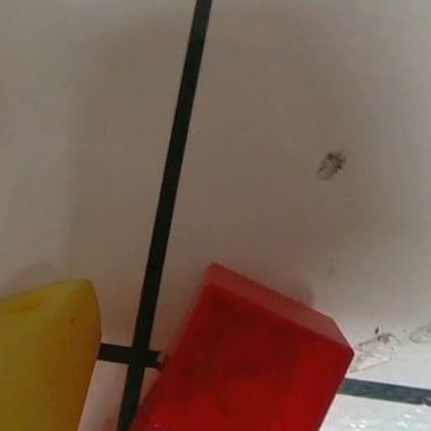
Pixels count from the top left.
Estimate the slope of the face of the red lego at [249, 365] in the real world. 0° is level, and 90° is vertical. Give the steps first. Normal (right, down, forward): [-0.07, 0.12, -0.99]
Up: [-0.02, 0.13, -0.99]
Result: 3°
